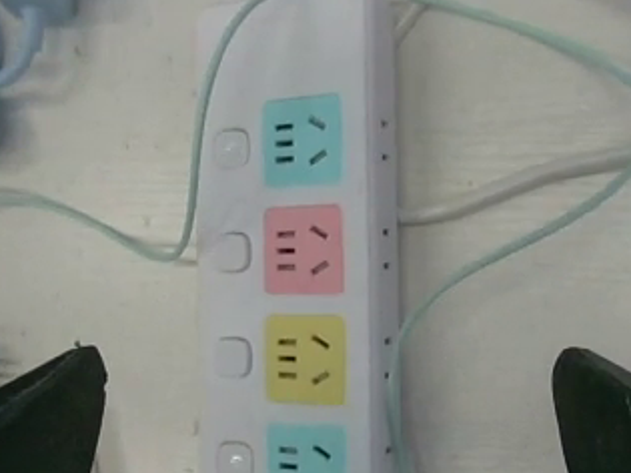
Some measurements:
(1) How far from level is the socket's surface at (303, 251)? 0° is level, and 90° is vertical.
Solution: 6 degrees.
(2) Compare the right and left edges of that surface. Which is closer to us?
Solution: Right.
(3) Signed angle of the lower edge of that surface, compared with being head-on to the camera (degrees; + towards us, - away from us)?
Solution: 1
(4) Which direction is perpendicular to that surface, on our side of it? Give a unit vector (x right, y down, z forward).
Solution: x=-0.40, y=-0.03, z=-0.92
